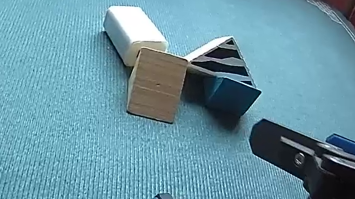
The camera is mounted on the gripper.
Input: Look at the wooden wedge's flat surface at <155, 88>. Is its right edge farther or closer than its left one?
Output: Farther
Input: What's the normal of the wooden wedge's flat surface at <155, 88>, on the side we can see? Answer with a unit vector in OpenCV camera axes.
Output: [0.33, 0.03, -0.94]
